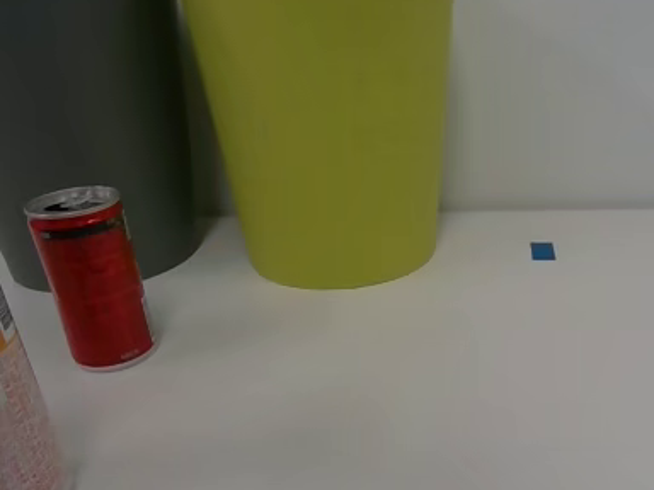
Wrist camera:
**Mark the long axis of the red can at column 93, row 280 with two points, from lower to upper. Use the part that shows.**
column 125, row 366 and column 59, row 190

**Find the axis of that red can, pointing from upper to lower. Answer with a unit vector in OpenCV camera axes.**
[0.14, 0.91, 0.40]

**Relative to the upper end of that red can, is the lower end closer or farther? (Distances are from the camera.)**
Farther.

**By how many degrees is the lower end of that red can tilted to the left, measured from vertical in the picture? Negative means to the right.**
-20

